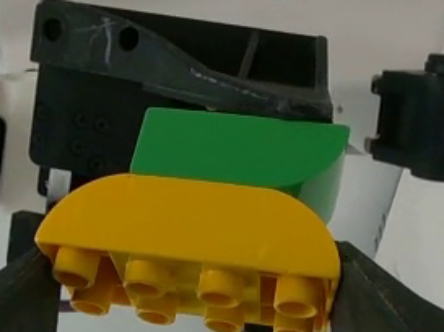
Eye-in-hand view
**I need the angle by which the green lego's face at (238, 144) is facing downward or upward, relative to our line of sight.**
up by 45 deg

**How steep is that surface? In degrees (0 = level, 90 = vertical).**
88 deg

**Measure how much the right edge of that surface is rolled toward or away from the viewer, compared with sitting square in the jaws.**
away by 4 deg

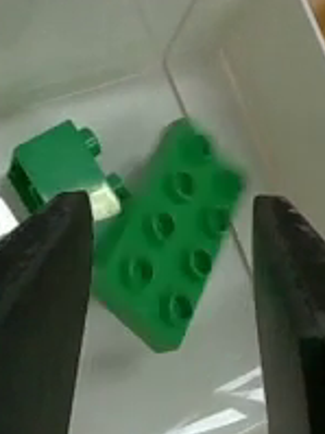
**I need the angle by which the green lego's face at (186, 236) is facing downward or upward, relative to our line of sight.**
up by 9 deg

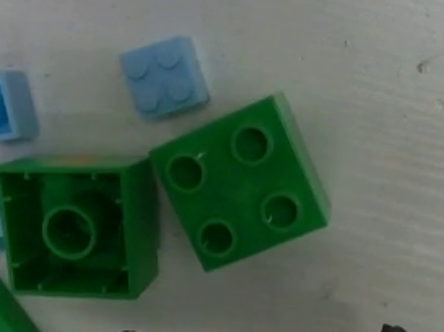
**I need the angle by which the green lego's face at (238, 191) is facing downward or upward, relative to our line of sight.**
down by 12 deg

